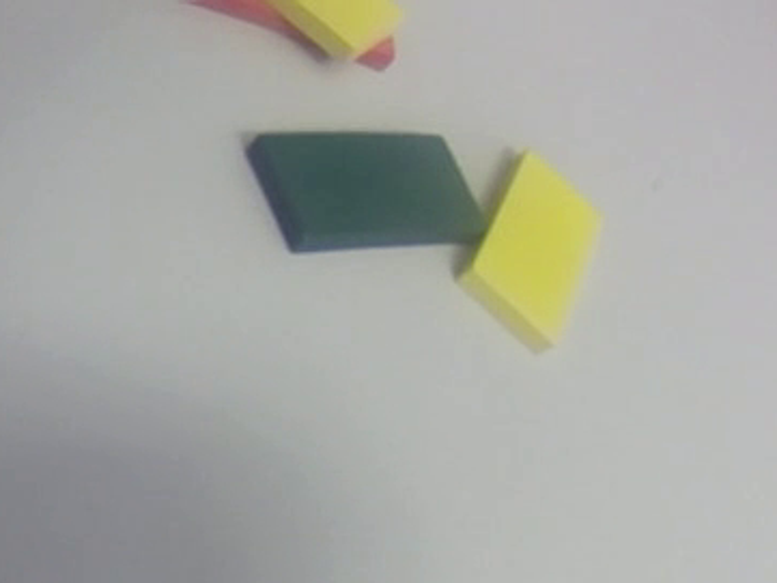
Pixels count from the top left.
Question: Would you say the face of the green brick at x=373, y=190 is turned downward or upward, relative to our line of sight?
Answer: Up.

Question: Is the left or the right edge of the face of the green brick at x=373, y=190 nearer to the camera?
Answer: Left.

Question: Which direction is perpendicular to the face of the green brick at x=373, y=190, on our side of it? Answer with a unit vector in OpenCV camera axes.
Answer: [0.51, -0.43, -0.74]

